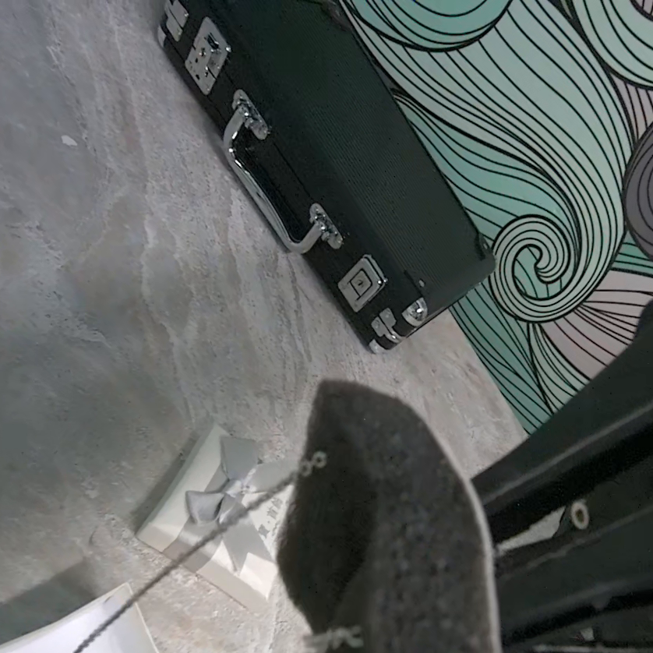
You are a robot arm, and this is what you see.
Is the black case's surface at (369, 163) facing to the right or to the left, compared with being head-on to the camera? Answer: To the right.
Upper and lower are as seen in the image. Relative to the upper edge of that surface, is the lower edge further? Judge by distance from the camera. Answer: No.
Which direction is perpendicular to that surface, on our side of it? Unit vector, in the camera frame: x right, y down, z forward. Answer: x=0.57, y=-0.55, z=-0.62
